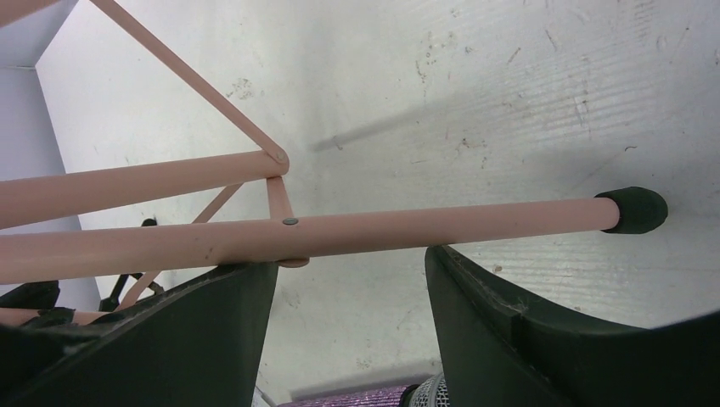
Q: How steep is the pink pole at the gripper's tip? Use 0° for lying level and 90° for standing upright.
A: 55 deg
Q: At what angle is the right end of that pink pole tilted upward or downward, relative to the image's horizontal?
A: up by 4 deg
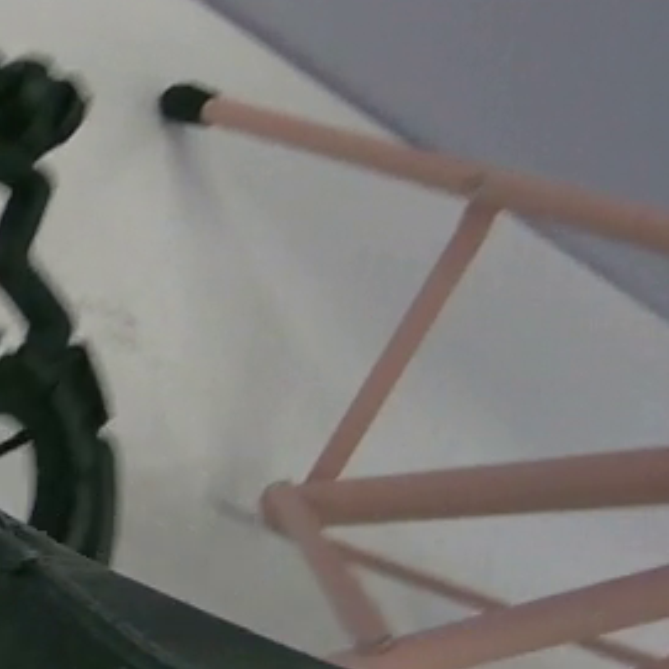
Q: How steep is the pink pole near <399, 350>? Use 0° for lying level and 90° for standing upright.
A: 40 deg
